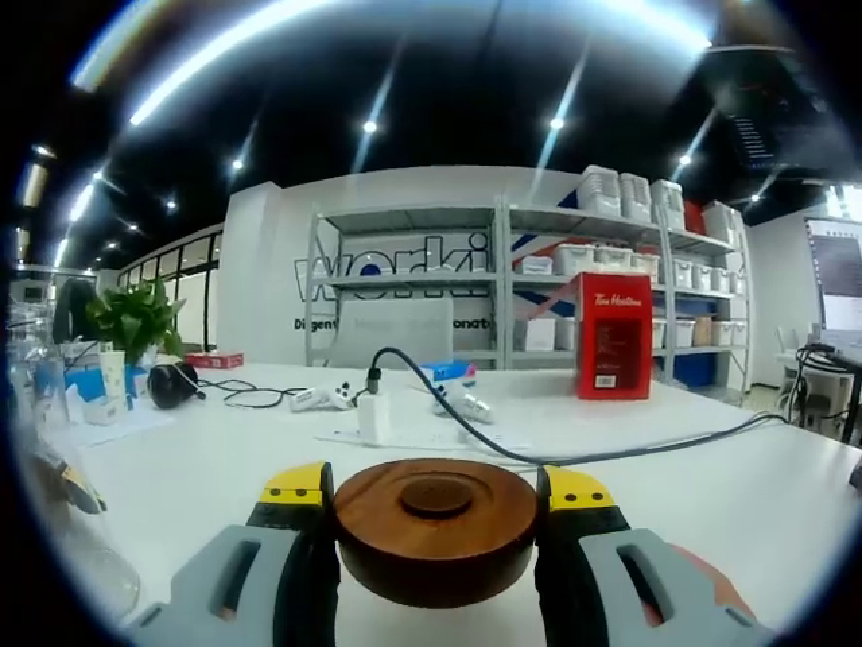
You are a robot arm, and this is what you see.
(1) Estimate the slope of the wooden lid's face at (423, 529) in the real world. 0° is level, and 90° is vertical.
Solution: 7 degrees
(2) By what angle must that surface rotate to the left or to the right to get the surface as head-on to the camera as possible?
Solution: Turn it right by 3 degrees
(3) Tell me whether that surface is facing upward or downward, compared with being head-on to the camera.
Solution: Up
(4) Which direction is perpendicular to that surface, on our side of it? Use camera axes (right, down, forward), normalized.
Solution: (-0.01, -0.99, -0.12)
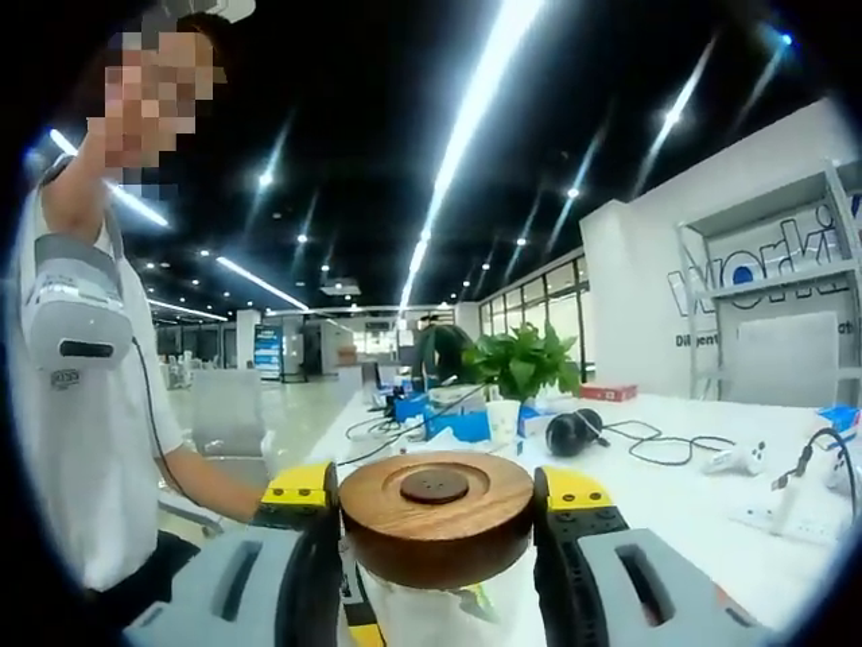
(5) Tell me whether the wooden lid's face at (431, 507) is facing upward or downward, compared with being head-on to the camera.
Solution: Up
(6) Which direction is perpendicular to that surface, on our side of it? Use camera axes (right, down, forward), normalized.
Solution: (-0.02, -1.00, -0.01)
